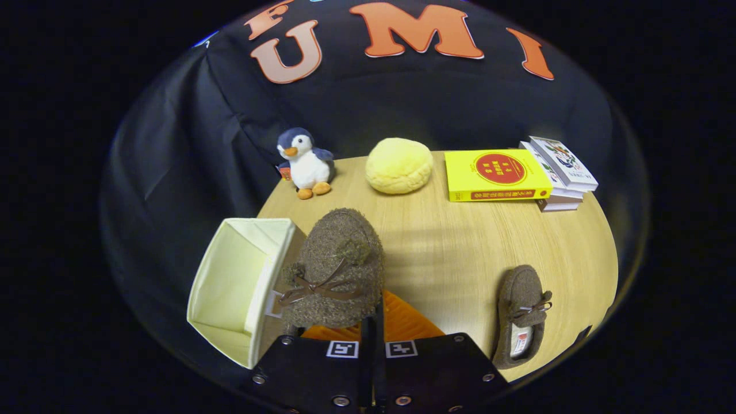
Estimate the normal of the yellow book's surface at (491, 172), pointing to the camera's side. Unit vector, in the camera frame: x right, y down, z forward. [-0.37, -0.63, -0.68]
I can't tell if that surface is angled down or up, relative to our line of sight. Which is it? up
